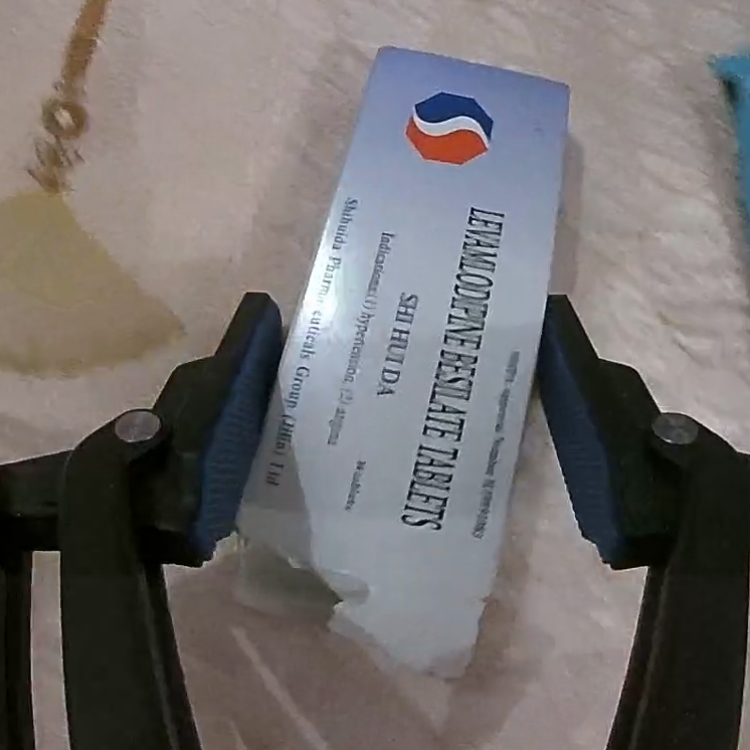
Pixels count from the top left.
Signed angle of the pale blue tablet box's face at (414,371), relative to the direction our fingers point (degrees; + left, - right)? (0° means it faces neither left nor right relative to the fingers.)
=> -1
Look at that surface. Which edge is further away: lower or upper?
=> Upper.
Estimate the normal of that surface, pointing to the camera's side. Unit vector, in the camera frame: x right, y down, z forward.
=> x=-0.01, y=-0.16, z=-0.99
